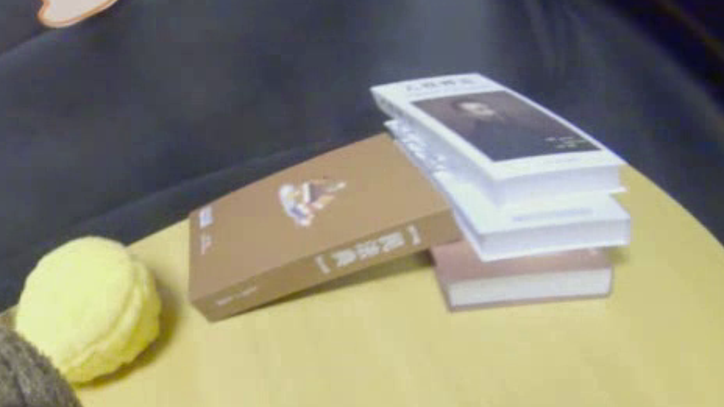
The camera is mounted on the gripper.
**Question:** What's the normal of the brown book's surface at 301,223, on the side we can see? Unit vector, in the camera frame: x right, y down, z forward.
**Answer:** x=-0.34, y=-0.74, z=-0.57

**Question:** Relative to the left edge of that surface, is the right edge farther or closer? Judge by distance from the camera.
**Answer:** Closer

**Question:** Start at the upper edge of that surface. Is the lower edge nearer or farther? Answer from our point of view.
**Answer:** Nearer

